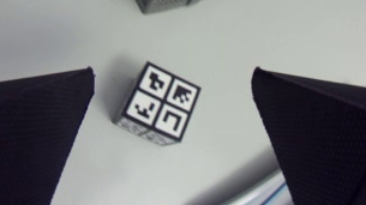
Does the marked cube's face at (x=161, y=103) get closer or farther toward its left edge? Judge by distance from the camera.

Closer.

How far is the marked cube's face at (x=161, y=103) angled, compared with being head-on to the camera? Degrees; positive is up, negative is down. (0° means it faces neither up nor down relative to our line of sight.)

12

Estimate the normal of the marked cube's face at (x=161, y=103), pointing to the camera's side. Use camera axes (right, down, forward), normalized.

x=0.35, y=-0.21, z=-0.91

